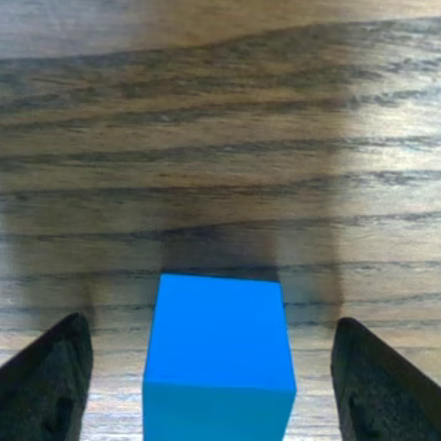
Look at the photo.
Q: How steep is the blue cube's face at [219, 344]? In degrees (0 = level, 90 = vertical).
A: 90°.
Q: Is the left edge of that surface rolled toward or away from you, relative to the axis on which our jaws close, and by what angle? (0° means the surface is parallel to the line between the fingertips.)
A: Toward me by 4°.
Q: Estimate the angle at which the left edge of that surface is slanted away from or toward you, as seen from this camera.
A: Toward me by 8°.
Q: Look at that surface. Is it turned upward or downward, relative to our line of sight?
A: Upward.
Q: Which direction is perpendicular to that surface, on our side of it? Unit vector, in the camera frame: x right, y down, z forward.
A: [0.11, -0.83, -0.55]
